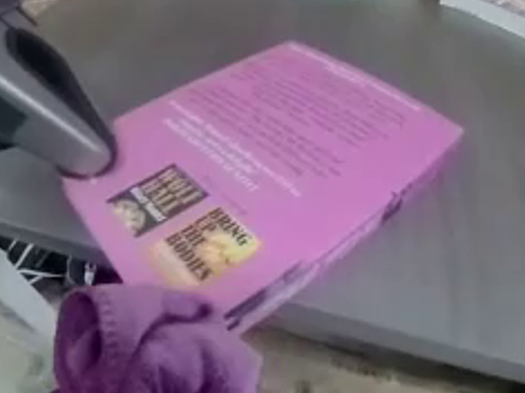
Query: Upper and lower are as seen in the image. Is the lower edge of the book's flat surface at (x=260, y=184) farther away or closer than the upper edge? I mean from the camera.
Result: Closer.
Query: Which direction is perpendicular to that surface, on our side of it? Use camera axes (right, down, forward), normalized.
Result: (0.11, -0.67, -0.73)
